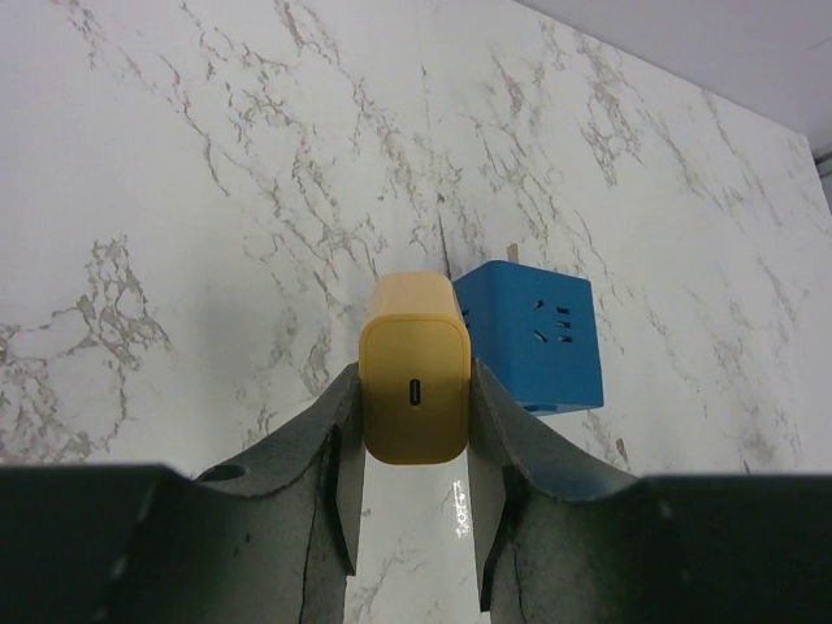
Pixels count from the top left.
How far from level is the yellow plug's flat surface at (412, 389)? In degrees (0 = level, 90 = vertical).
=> 44°.
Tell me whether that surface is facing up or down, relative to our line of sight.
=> Down.
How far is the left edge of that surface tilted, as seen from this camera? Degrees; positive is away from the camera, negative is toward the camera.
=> 1
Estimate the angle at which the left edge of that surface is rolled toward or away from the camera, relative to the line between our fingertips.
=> Toward the camera by 1°.
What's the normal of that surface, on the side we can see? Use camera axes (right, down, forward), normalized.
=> (0.00, 0.28, -0.96)
